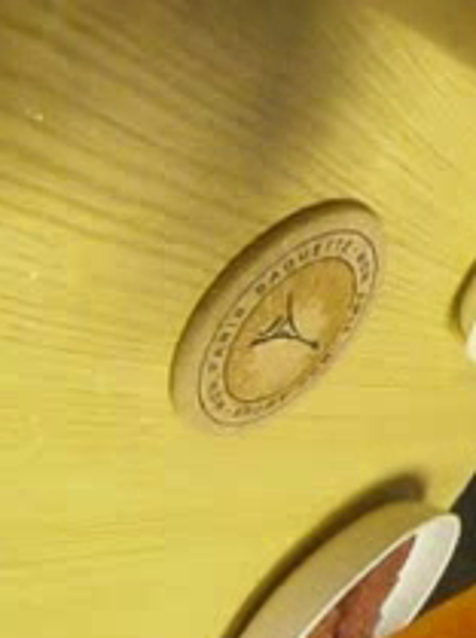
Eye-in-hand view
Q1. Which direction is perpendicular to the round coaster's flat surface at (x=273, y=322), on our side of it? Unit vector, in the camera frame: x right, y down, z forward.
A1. x=0.68, y=0.51, z=-0.54

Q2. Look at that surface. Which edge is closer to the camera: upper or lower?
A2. The upper edge

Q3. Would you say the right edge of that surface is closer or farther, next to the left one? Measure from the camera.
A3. Farther

